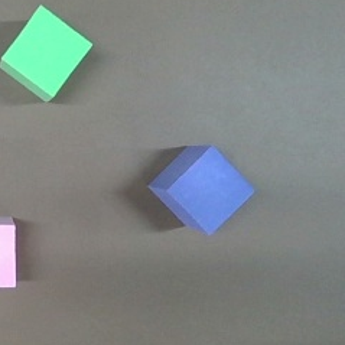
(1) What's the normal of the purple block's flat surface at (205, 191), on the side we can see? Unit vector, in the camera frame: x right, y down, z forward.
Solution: [0.29, 0.05, -0.96]
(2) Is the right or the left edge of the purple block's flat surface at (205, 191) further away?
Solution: right
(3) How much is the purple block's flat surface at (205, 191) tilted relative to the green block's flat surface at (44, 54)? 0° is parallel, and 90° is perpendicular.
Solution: 4 degrees
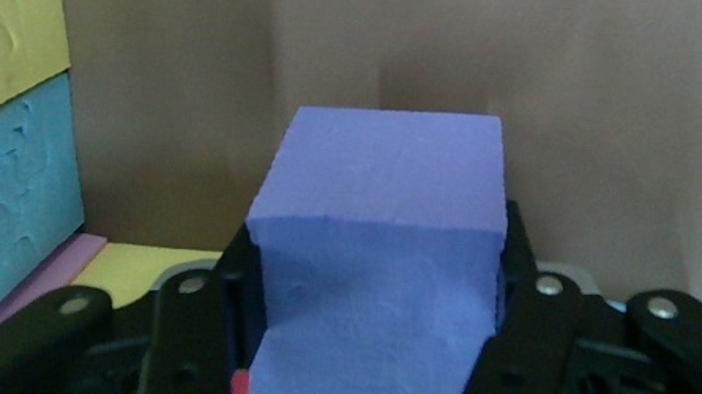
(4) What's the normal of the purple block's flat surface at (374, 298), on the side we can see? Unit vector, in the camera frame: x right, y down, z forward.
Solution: [-0.15, 0.49, -0.86]
